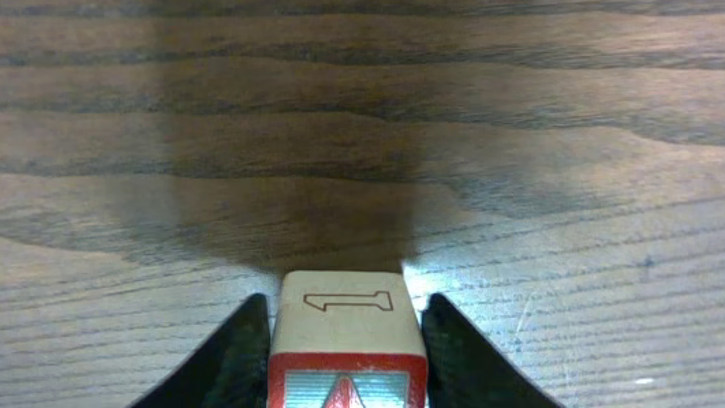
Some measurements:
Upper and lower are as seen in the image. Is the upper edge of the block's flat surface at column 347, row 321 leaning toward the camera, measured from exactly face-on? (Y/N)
N
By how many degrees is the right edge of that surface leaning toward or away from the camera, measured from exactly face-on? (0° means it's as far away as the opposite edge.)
away from the camera by 3°
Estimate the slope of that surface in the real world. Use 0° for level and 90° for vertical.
84°
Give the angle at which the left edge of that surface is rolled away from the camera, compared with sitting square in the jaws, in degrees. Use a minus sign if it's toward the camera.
-1
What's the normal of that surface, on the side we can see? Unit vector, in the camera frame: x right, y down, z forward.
[0.05, -0.90, -0.44]
